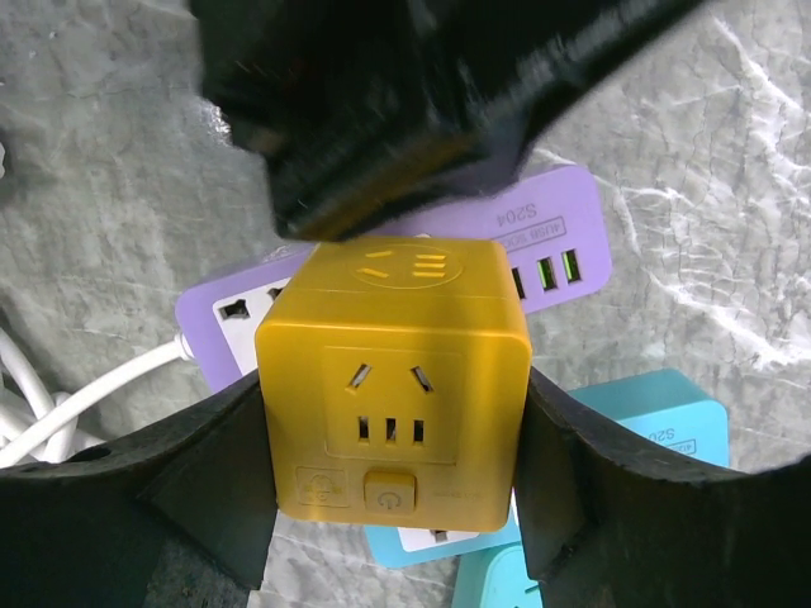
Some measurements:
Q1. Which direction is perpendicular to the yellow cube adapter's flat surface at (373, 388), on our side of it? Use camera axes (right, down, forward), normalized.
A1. x=-0.10, y=0.39, z=-0.92

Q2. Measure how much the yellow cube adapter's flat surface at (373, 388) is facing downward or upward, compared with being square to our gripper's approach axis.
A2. 28 degrees up

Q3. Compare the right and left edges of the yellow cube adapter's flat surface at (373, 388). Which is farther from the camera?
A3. left

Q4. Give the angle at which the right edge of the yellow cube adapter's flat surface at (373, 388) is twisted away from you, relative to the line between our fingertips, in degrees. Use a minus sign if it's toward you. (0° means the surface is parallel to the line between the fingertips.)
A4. -4

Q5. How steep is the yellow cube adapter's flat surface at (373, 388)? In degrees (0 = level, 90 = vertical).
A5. 10 degrees

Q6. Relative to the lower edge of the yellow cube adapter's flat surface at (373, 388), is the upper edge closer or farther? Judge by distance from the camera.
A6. closer

